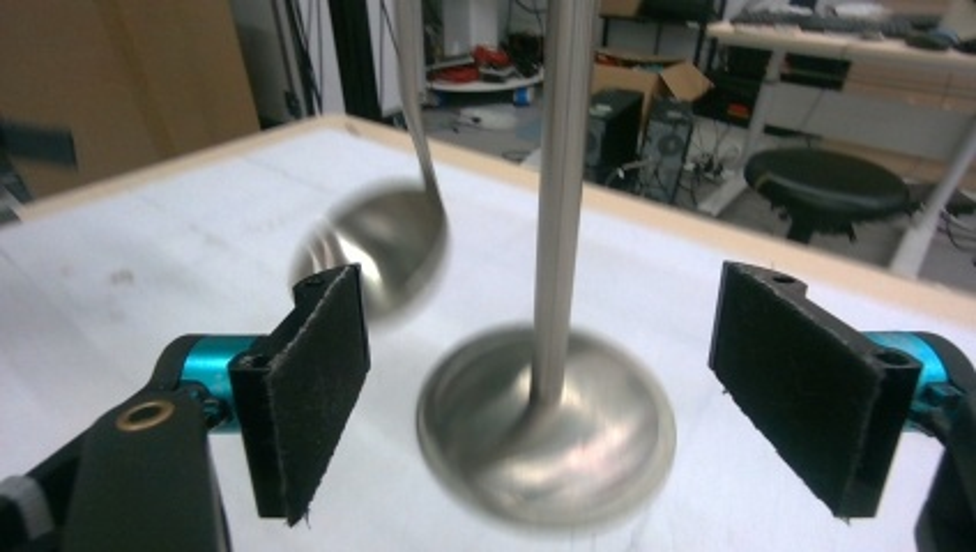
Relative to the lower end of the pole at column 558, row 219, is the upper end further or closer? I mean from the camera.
closer

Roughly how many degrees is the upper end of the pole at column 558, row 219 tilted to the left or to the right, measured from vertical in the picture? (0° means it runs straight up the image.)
right by 4 degrees

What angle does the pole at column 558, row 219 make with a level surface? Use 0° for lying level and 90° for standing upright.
87 degrees

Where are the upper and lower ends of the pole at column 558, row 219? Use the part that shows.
column 573, row 1 and column 544, row 419

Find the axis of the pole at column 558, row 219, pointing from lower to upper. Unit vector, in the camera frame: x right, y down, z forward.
x=-0.01, y=-0.84, z=-0.54

